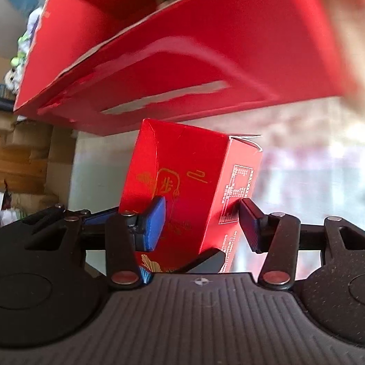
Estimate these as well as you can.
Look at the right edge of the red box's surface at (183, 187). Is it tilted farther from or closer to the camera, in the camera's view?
Closer
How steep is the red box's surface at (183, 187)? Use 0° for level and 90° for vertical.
10 deg
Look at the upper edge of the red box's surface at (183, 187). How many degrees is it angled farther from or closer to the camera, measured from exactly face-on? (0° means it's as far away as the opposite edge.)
Closer by 5 deg
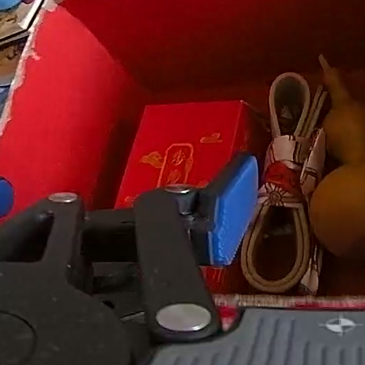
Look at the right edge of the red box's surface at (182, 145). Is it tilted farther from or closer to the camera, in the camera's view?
Closer
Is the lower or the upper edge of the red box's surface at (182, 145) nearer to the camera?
Lower
